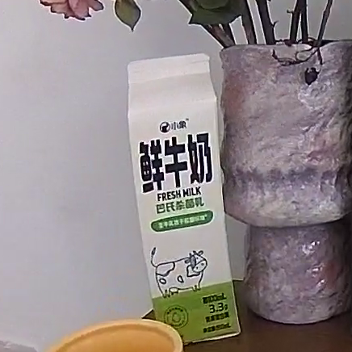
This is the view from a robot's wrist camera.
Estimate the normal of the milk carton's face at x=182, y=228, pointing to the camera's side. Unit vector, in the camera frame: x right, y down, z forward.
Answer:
x=0.06, y=0.16, z=-0.98
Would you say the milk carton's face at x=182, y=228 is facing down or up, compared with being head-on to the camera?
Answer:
Down.
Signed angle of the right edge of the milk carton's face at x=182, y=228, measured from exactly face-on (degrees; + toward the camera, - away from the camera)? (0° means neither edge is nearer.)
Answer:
-5
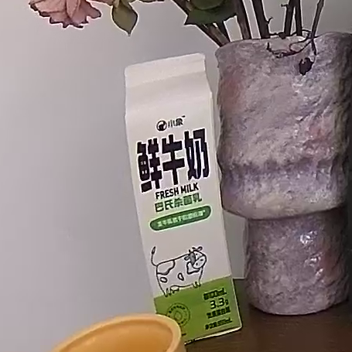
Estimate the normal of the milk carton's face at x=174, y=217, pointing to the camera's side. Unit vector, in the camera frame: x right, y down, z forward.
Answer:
x=0.07, y=0.13, z=-0.99
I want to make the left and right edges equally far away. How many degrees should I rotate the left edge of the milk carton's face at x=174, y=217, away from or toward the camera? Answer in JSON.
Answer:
{"turn": "away", "degrees": 4}
